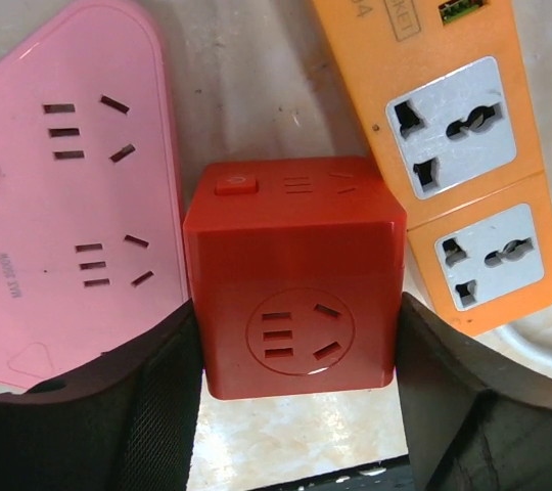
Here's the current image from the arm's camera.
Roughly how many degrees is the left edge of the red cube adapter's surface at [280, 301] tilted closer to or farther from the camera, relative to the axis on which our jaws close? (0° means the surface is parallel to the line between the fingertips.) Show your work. Normal (right, down, forward): (0.01, 0.43, -0.91)
Line between the fingertips: (1.00, 0.00, -0.06)
Result: 4° closer to the camera
